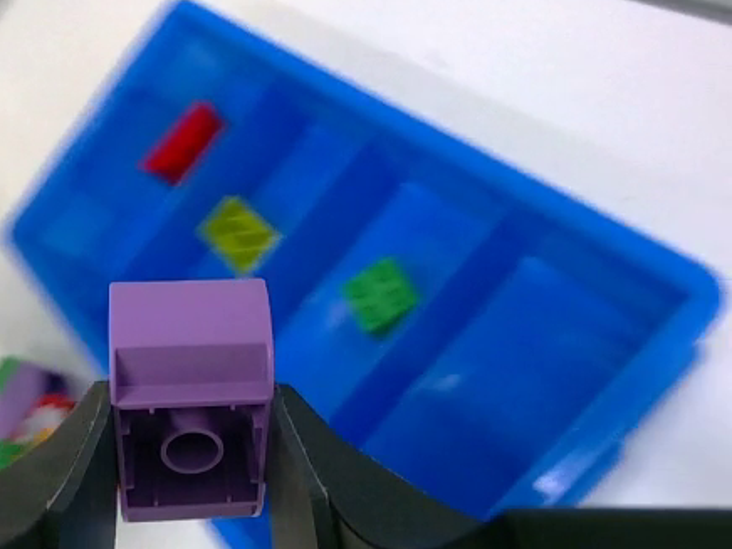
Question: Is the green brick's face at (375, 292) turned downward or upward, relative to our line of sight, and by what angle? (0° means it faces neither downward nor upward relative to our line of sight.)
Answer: Up by 20 degrees

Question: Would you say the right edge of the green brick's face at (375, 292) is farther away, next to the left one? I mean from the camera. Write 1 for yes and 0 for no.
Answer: 0

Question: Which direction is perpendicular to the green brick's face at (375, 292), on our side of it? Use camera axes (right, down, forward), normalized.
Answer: [-0.33, -0.35, -0.88]

